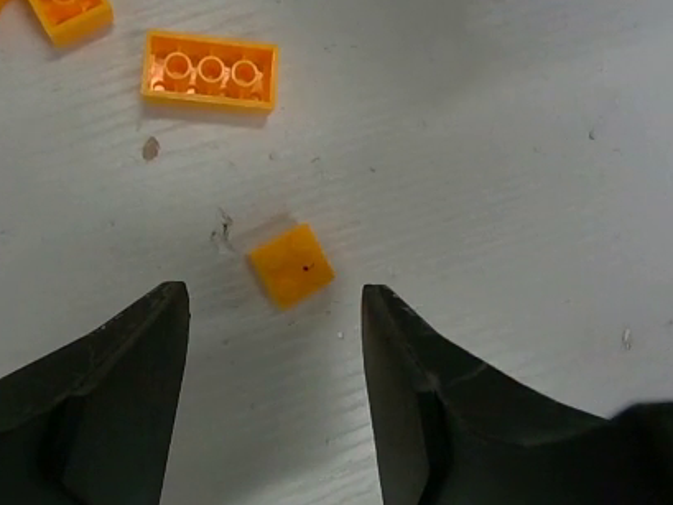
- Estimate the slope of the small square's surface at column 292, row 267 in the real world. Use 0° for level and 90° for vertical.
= 4 degrees.
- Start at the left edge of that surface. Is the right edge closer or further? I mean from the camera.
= Further.
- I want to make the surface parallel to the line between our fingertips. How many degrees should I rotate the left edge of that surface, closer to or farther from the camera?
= Turn it 12 degrees farther from the camera.
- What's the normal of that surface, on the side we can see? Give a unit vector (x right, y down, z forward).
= x=0.24, y=-0.06, z=-0.97
